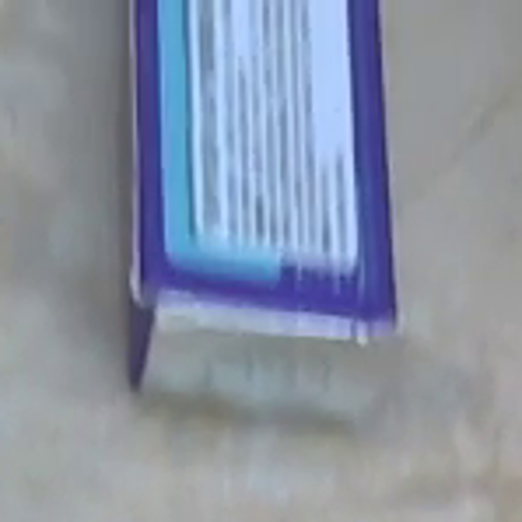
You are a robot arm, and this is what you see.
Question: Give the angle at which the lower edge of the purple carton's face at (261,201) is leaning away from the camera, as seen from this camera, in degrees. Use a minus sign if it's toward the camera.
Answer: -34

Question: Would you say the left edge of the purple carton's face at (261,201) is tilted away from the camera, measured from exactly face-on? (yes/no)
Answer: no

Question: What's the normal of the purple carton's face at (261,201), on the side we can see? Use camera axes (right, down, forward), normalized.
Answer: (0.16, -0.53, -0.83)

